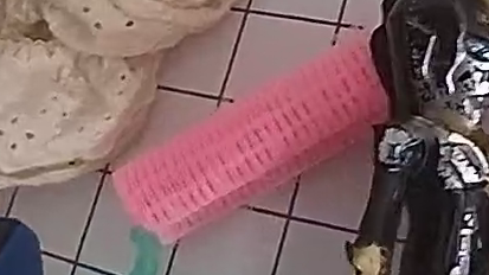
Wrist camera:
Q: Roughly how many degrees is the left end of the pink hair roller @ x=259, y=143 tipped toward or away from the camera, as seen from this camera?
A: 7° away
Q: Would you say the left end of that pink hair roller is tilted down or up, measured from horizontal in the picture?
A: down
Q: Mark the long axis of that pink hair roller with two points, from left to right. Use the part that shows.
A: x=131, y=216 and x=387, y=67
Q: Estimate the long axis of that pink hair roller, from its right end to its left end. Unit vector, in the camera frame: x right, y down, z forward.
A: (-0.86, 0.50, 0.12)
